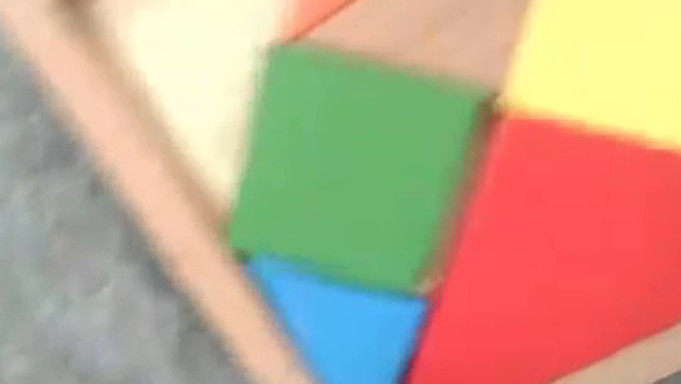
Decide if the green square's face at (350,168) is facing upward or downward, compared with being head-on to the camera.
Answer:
down
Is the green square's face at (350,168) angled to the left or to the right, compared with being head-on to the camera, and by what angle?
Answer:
right by 2°
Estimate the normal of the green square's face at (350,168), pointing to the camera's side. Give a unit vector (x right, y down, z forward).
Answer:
[0.03, 0.24, -0.97]
